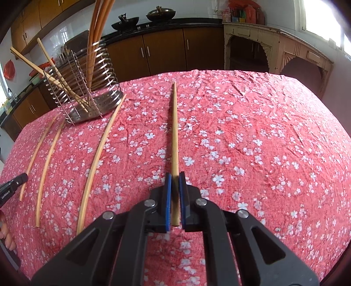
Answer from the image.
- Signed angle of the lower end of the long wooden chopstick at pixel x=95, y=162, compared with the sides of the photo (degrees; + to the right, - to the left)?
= -18
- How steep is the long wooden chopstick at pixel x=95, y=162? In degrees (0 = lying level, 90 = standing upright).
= 1°
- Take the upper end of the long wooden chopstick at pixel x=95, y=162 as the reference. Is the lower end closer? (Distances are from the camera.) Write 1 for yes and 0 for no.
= 1
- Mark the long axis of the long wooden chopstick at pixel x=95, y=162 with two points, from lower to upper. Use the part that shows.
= x=79, y=235 and x=125, y=93
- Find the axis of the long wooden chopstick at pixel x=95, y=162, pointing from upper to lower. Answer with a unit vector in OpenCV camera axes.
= x=0.00, y=0.77, z=-0.64
